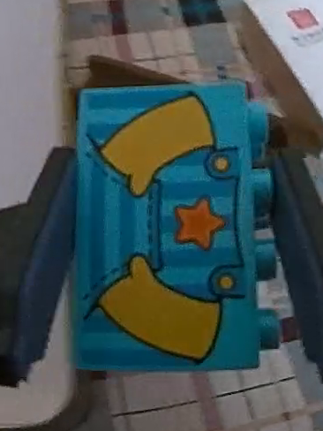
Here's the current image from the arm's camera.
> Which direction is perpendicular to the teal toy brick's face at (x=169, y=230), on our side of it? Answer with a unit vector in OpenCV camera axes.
(-0.12, -0.18, -0.98)
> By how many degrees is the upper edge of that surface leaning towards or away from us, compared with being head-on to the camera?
9 degrees away
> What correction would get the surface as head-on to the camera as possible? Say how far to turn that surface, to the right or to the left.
turn it 6 degrees right
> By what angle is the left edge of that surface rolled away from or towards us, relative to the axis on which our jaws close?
7 degrees away
